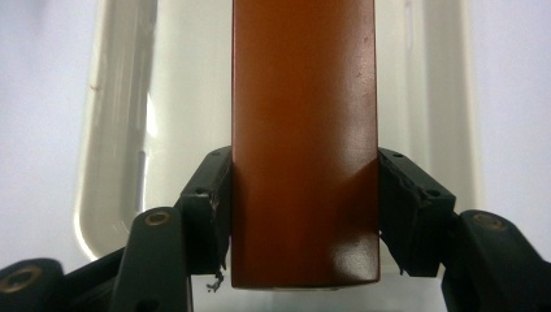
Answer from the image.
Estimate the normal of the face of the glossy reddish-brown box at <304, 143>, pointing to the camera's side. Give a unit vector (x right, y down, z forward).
(0.00, -0.07, -1.00)
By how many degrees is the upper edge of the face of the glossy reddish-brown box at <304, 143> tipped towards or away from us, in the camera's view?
away by 7°
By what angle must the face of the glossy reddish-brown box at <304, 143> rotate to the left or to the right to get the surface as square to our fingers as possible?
turn it right by 1°
